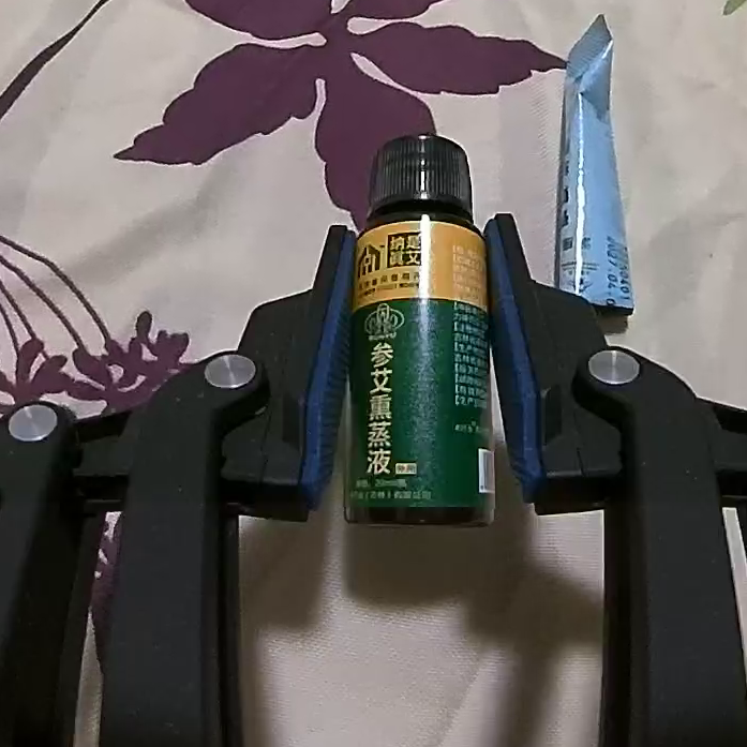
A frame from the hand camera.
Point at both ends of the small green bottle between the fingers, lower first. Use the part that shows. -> x=419, y=524 and x=422, y=135
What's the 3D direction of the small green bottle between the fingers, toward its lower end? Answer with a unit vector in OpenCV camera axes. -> (-0.04, 0.98, -0.19)
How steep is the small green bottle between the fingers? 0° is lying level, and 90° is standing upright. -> 8°
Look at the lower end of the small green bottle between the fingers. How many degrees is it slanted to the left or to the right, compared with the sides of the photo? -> 1° left
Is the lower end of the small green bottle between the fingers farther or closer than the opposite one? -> closer
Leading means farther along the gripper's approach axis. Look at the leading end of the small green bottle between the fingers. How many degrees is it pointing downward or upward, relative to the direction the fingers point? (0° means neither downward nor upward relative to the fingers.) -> 38° up
